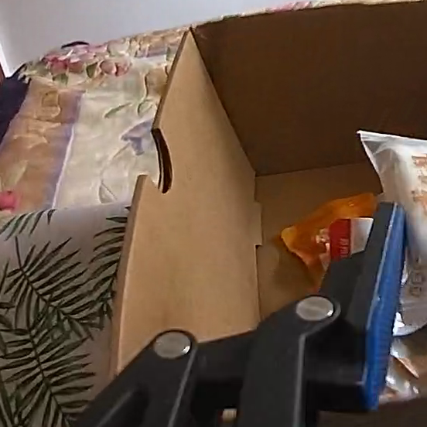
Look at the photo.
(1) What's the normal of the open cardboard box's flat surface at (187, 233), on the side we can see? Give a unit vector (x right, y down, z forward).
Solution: x=0.91, y=-0.24, z=-0.34
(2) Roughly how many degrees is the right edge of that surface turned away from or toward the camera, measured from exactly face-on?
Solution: Away from the camera by 66°.
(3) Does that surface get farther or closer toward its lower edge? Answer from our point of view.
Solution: Closer.
